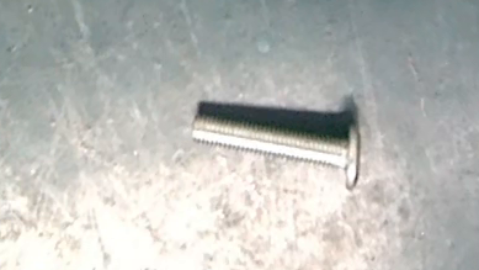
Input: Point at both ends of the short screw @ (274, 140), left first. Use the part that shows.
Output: (191, 125) and (359, 155)
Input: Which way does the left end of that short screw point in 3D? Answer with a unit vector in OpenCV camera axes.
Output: (-0.99, -0.14, 0.02)
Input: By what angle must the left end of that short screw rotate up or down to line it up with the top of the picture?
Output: Turn it down by 10°.
